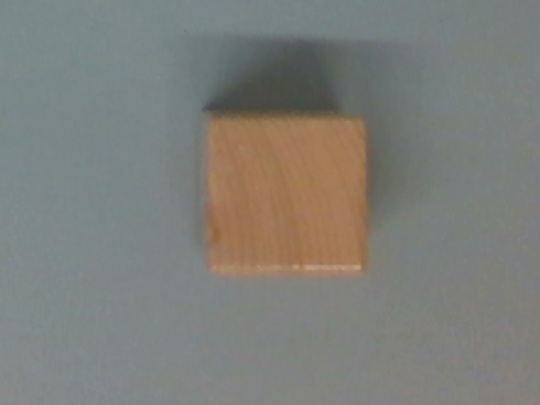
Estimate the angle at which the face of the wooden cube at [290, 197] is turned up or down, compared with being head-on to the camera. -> 4 degrees down
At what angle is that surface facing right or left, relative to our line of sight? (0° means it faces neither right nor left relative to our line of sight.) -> 9 degrees right
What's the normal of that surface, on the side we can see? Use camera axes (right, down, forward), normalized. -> x=0.15, y=0.07, z=-0.99
